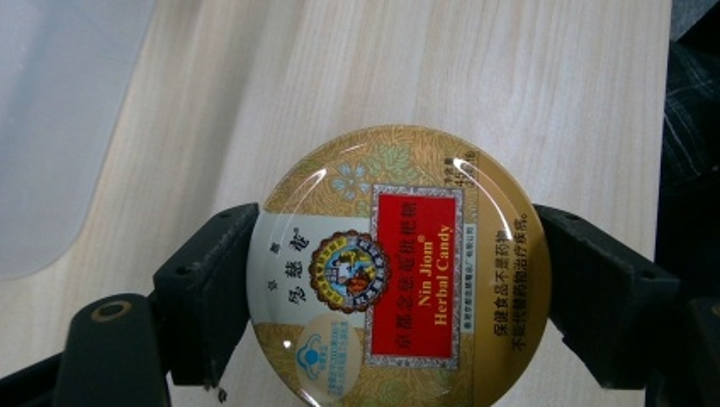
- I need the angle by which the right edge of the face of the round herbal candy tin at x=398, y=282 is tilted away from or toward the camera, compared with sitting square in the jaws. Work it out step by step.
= Normal (right, down, forward): (-0.01, -0.08, -1.00)
Line between the fingertips: (1.00, 0.00, 0.00)
Result: 1 degree toward the camera
